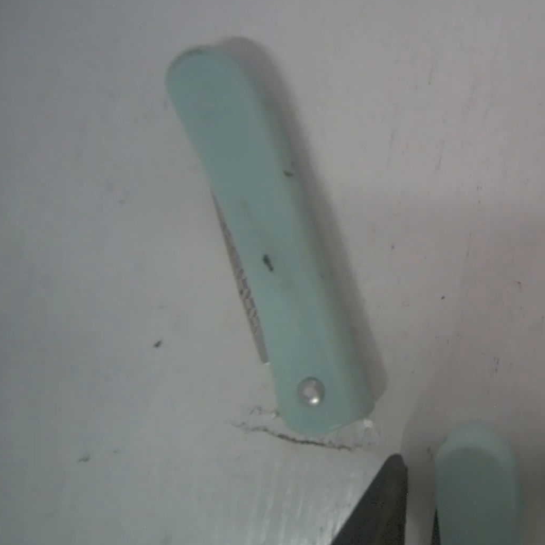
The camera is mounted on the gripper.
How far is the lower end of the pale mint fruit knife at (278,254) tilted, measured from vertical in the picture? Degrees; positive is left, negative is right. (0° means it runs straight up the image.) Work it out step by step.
Ends: lower (333,433); upper (214,45)
Result: -17
